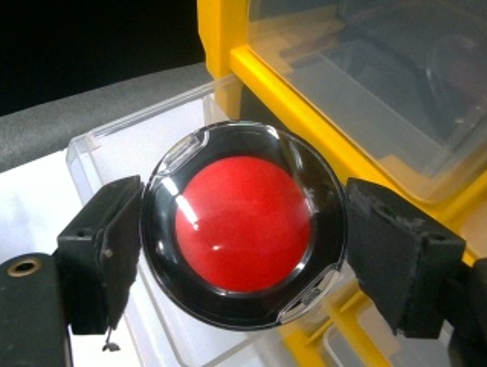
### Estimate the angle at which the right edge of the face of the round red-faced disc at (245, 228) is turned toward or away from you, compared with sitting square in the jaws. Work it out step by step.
Normal (right, down, forward): [0.07, -0.12, -0.99]
Line between the fingertips: [0.99, 0.01, 0.11]
Result: 2 deg toward me

